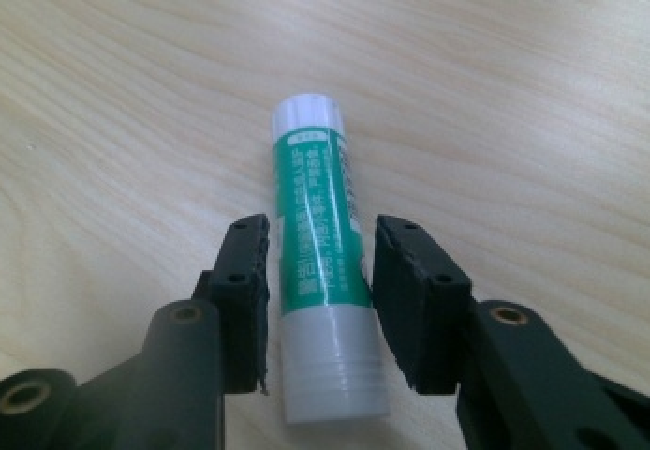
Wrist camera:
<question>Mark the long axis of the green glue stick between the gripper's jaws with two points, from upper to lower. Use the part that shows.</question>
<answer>column 303, row 94 and column 339, row 419</answer>
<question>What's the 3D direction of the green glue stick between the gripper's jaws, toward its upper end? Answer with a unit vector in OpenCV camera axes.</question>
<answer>x=-0.11, y=-0.88, z=0.45</answer>
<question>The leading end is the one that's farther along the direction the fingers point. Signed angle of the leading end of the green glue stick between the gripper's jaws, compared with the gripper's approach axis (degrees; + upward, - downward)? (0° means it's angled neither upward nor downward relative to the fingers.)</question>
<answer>44</answer>
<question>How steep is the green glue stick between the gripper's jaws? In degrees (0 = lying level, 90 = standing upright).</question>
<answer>1 degree.</answer>
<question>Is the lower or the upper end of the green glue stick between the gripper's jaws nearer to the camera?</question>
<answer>The lower end.</answer>
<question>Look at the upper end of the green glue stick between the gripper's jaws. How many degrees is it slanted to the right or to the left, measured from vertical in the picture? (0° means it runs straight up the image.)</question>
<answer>To the left by 6 degrees.</answer>
